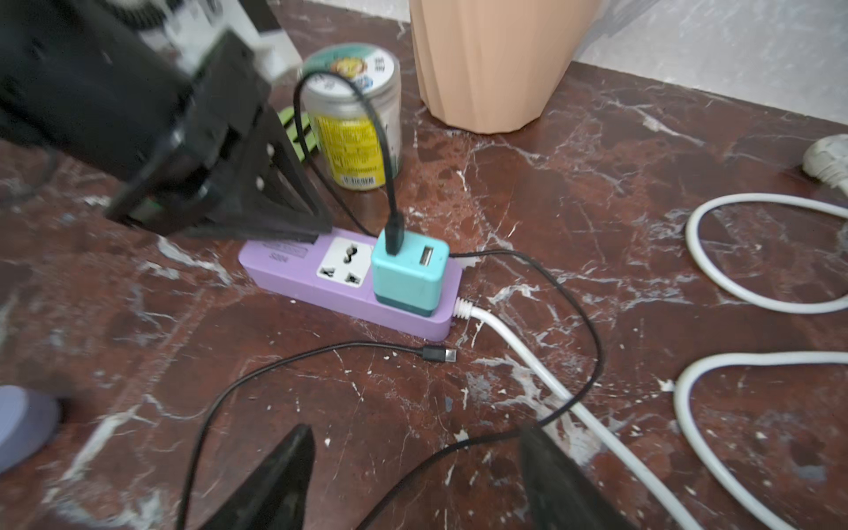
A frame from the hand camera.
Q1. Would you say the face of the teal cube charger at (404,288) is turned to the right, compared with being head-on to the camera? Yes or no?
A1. no

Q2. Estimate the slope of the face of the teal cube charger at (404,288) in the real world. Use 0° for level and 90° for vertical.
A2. 87 deg

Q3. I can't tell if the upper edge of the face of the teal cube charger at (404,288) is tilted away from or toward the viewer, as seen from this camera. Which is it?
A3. toward

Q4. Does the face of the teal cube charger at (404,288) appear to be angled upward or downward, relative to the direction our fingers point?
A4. down

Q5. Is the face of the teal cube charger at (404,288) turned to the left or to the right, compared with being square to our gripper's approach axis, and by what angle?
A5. left by 17 deg

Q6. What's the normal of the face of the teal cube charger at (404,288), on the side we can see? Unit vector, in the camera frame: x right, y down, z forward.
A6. [-0.25, 0.78, -0.58]

